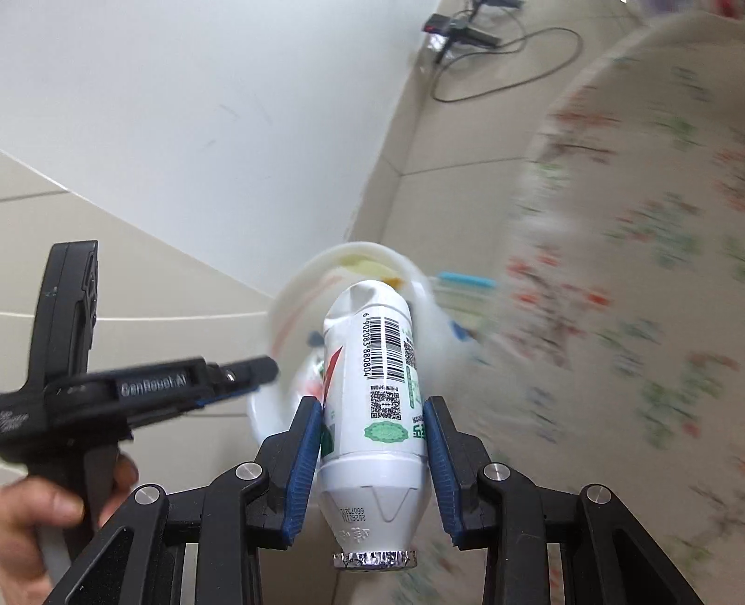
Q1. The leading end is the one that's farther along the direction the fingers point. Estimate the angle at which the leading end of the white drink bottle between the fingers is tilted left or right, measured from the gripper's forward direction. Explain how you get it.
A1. Ends: upper (364,280); lower (377,570)
Axis, lower to upper (right, down, forward): [-0.04, -0.71, 0.70]
Fingers: [0.00, -0.23, 0.97]
Result: Left by 3 deg.

